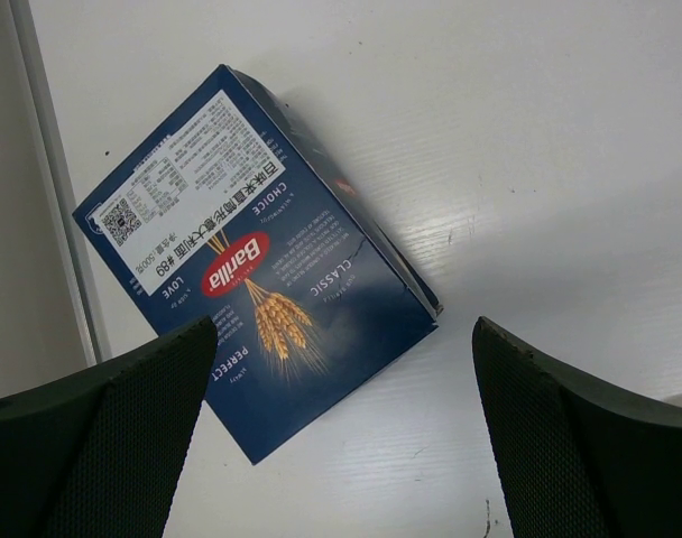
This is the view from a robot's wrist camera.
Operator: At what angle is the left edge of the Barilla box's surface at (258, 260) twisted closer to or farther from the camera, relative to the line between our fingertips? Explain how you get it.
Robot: Normal (right, down, forward): x=-0.24, y=0.01, z=-0.97
Line between the fingertips: x=1.00, y=0.01, z=-0.05
Result: Farther by 11 degrees.
